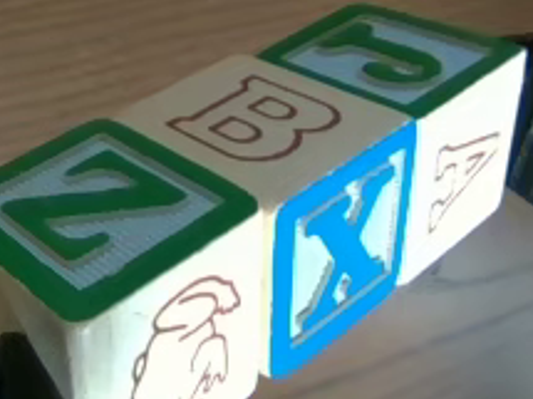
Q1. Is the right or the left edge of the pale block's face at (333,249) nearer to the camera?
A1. the left edge

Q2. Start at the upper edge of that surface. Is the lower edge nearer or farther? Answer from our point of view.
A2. farther

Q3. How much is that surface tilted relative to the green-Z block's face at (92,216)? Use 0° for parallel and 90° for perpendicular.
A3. 82 degrees

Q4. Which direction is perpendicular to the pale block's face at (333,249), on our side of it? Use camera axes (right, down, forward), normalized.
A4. x=0.77, y=0.33, z=-0.55

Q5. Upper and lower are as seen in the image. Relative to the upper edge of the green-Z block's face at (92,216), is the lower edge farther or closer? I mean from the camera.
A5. closer

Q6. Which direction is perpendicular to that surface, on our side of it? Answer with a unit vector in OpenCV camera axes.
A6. x=0.09, y=-0.78, z=-0.62

